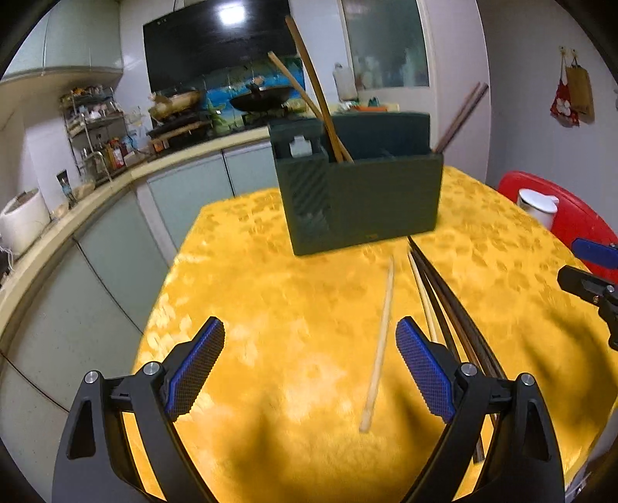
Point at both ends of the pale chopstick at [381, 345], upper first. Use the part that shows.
[392, 256] and [362, 432]
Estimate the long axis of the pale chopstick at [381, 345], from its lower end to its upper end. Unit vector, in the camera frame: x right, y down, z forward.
(0.32, -0.59, 0.74)
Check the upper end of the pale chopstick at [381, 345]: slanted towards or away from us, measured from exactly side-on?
Away
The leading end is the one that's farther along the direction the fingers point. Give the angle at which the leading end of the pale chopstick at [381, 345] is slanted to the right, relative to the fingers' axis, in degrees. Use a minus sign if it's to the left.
21
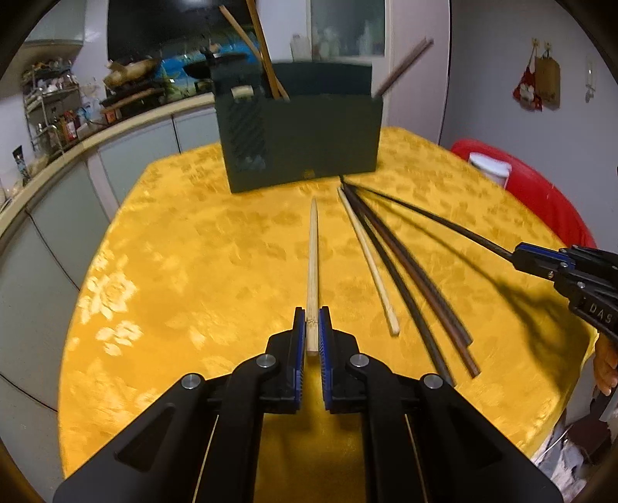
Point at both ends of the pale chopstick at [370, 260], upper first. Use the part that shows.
[339, 187] and [397, 335]
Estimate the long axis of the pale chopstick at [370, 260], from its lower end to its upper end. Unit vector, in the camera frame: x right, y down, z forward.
(-0.10, -0.67, 0.74)
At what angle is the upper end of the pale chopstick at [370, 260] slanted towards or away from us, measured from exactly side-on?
Away by 48°
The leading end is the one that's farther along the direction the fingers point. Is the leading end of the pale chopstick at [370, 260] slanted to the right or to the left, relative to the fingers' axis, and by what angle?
Left by 6°
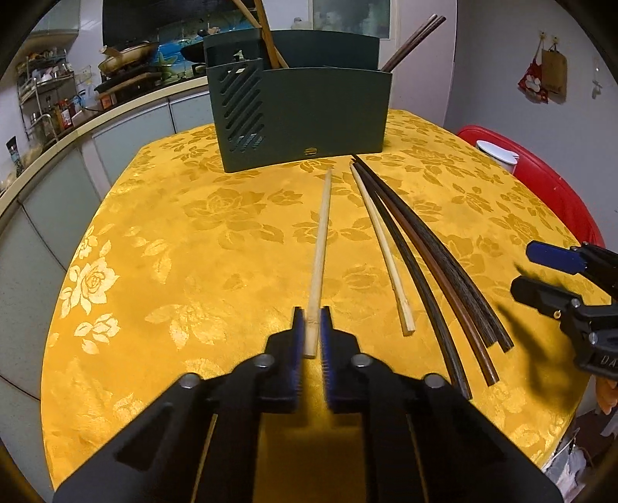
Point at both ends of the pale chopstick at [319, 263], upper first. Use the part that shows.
[328, 169] and [308, 358]
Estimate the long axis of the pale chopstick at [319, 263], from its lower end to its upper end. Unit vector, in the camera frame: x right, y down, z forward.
(0.11, -0.73, 0.68)
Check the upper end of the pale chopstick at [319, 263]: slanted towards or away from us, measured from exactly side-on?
Away
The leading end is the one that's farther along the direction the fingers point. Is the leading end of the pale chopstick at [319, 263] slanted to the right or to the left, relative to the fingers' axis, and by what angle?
Right by 8°
